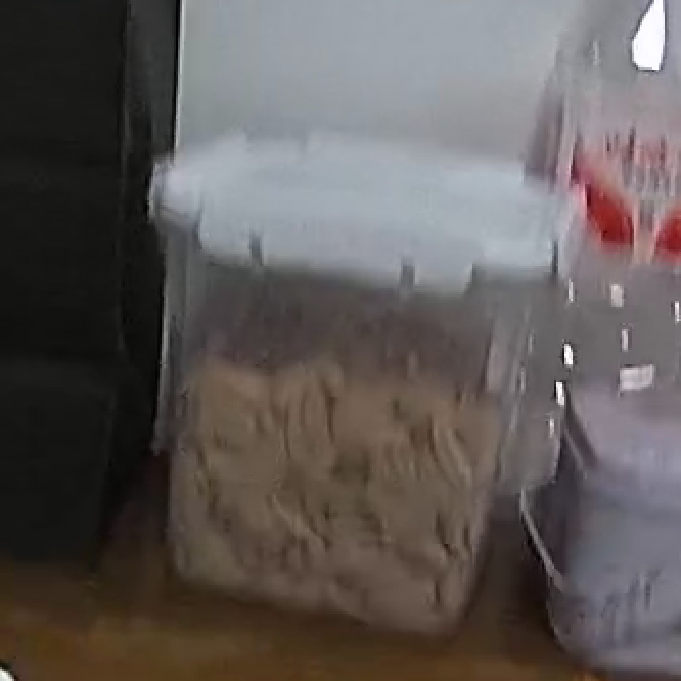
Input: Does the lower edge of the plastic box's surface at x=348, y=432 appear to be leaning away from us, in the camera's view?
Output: yes
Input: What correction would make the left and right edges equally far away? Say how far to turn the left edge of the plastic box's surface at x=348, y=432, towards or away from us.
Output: turn it 10 degrees towards us
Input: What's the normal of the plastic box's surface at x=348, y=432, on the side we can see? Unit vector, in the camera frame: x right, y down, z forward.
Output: x=-0.17, y=0.27, z=-0.95
